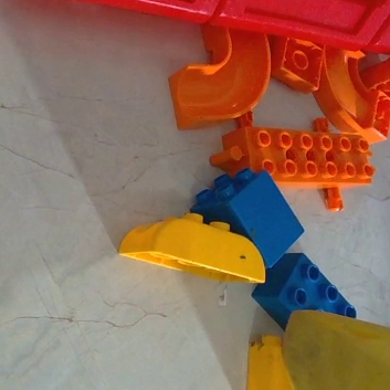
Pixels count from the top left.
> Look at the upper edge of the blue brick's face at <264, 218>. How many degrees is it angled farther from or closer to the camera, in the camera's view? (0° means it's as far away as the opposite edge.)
10 degrees farther
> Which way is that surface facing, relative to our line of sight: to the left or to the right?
Right
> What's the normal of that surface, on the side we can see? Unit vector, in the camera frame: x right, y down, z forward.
(0.59, -0.16, -0.79)
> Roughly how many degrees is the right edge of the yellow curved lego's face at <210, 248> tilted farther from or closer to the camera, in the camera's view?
39 degrees farther
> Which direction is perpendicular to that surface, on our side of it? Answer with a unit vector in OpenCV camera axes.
(0.60, -0.16, -0.78)
